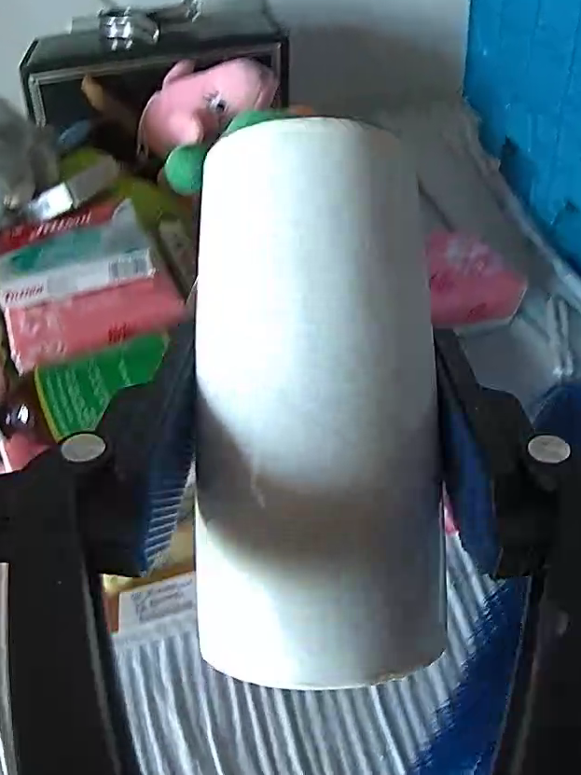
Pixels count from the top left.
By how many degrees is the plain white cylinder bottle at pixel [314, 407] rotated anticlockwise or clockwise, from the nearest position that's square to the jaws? 1° anticlockwise
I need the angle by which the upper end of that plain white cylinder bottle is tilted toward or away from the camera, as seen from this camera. 2° away
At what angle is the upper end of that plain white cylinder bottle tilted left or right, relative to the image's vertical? 1° left
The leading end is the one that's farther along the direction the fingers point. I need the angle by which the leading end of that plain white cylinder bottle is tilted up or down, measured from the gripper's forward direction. 51° up
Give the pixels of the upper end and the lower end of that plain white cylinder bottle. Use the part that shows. [309, 117] and [319, 690]
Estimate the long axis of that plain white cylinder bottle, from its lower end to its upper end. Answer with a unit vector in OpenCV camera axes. x=-0.01, y=-1.00, z=0.07
